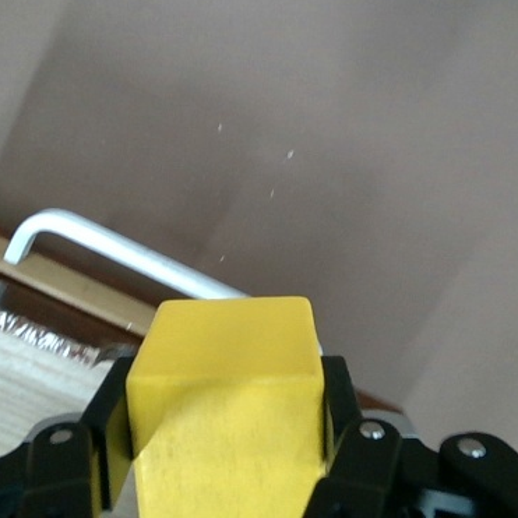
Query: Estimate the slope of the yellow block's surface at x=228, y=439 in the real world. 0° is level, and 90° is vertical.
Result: 4 degrees
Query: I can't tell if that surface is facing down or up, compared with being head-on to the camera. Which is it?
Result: Down
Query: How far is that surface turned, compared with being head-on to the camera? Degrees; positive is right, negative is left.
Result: -4
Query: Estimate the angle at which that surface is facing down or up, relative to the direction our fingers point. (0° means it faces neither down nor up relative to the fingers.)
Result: Down by 3 degrees
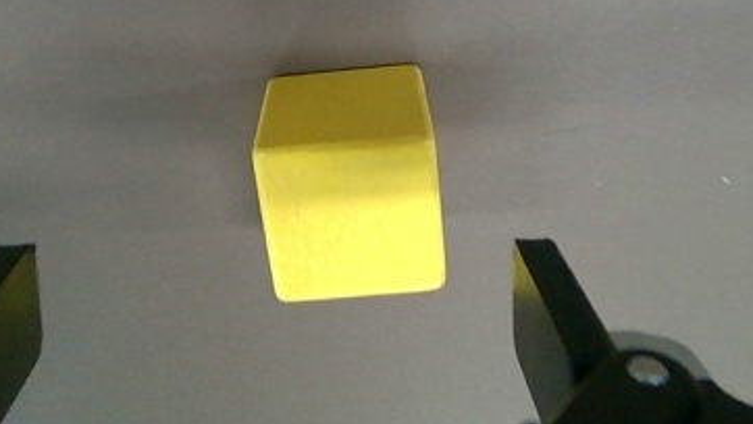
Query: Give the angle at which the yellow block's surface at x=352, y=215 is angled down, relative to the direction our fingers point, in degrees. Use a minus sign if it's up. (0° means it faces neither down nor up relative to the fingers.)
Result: 9
